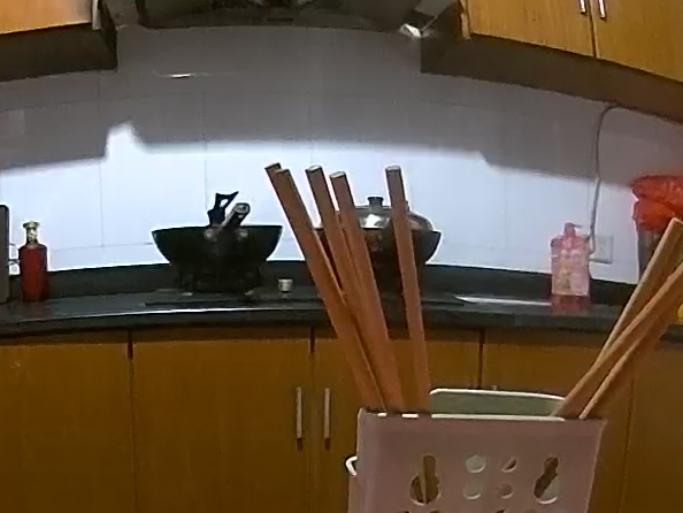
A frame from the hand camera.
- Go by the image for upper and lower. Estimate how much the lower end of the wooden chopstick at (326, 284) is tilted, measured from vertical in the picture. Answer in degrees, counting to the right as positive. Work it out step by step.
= Ends: lower (375, 407); upper (274, 163)
Result: 23
